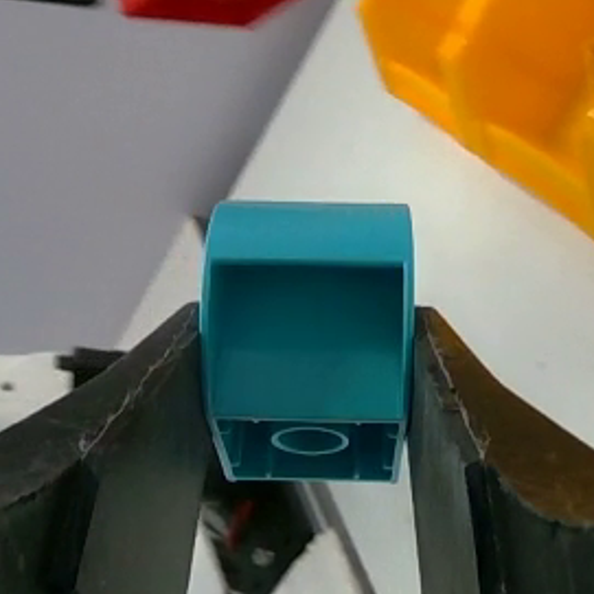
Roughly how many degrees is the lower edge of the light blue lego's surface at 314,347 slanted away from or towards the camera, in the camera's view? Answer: 3° towards
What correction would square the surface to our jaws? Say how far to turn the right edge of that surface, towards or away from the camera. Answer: 0°
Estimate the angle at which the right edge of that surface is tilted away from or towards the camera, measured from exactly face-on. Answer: 2° towards
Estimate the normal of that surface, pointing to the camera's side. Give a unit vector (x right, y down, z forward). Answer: [-0.06, -0.11, -0.99]
